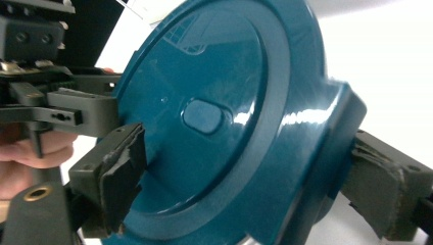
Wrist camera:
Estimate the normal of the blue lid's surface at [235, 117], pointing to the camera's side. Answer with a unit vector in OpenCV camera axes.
x=-0.61, y=-0.37, z=-0.70
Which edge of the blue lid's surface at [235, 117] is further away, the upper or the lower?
the upper edge
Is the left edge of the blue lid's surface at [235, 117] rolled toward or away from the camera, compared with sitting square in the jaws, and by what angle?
away from the camera by 38 degrees
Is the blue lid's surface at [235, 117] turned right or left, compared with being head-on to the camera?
left
